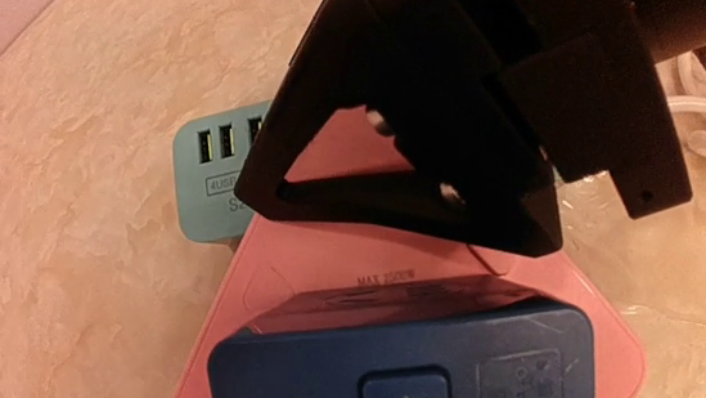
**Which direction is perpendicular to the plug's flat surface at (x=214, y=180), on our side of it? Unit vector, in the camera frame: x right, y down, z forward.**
[-0.15, -0.13, -0.98]

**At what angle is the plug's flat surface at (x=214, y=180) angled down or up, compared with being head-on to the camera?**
up by 10°

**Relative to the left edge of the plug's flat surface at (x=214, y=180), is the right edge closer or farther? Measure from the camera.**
closer

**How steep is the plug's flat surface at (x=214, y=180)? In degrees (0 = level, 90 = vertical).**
16°

